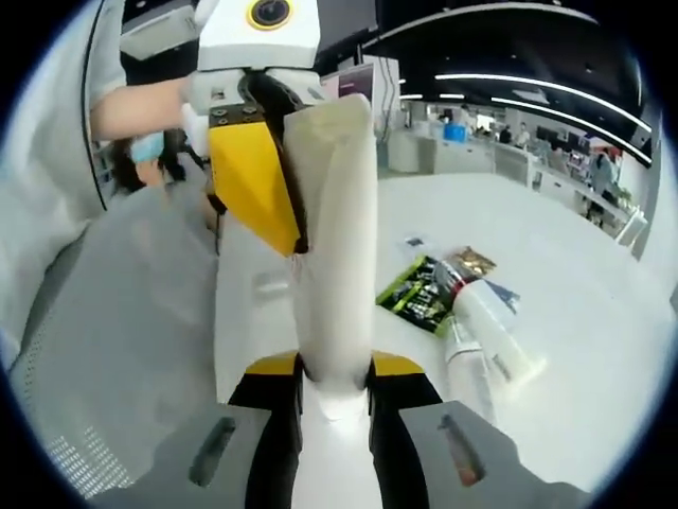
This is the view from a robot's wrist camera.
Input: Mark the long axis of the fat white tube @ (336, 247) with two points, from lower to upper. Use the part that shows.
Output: (337, 400) and (335, 94)
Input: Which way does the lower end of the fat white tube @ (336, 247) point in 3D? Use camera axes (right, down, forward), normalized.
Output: x=0.00, y=0.95, z=0.30
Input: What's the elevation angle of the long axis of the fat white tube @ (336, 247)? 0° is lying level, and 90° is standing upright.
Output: 74 degrees
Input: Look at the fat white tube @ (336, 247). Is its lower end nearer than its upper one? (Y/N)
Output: N
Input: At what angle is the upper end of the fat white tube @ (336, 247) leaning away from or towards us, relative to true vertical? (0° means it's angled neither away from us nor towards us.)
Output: 16 degrees away
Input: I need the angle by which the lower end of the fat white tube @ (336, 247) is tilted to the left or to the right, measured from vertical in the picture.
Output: 0 degrees
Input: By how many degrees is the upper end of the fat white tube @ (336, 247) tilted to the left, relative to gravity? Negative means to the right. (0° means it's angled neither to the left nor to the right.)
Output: -4
